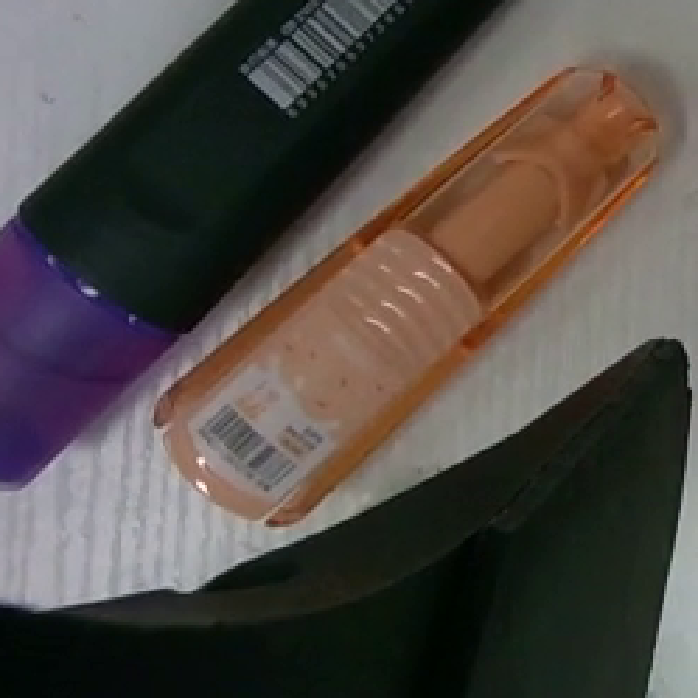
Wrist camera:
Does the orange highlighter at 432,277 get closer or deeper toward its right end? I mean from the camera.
closer
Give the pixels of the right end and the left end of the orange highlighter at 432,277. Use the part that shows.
636,94 and 198,488
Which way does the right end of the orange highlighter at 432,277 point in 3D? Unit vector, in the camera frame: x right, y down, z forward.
(0.68, -0.67, -0.30)
